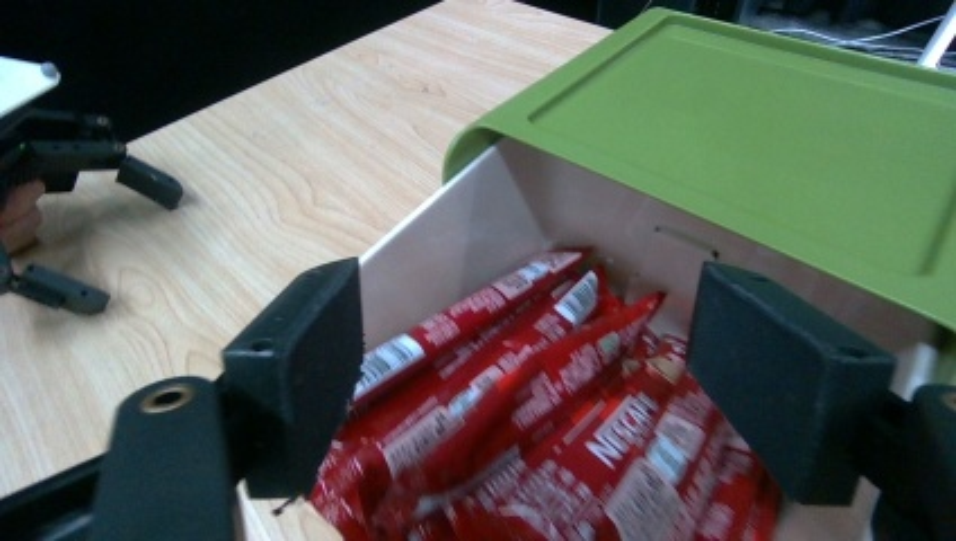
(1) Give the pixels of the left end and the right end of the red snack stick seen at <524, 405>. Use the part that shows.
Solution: <376, 521> and <662, 295>
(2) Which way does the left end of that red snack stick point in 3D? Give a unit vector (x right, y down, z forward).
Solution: x=-0.65, y=0.27, z=-0.71
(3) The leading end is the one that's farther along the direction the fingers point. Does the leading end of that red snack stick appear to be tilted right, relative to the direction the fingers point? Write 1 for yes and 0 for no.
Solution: 1
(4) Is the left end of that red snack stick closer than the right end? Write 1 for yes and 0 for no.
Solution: 1
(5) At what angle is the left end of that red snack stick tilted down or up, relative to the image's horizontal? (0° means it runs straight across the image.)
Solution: 38° down
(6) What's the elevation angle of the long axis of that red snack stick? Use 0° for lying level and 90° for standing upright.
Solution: 23°
